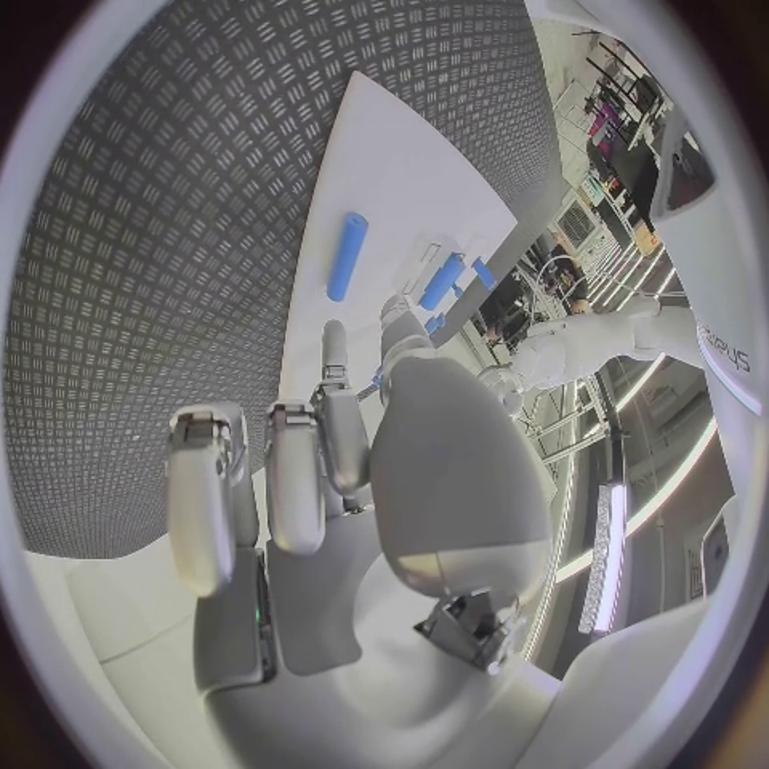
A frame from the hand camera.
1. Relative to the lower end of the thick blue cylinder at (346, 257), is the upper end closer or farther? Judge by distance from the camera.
closer
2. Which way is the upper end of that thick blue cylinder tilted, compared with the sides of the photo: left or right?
right
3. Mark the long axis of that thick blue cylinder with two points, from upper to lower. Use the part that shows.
(359, 214) and (333, 301)
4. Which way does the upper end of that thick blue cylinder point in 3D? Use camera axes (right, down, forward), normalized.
[0.41, -0.51, -0.76]
